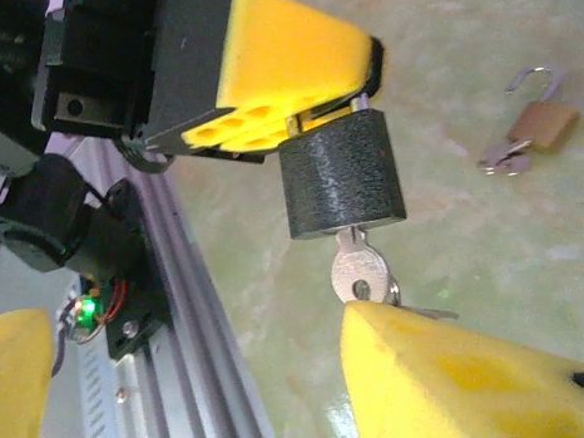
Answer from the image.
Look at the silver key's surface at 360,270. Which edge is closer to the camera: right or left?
the right edge
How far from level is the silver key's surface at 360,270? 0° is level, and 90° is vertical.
23°
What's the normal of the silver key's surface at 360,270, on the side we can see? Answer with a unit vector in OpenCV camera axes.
[-0.67, -0.02, -0.74]
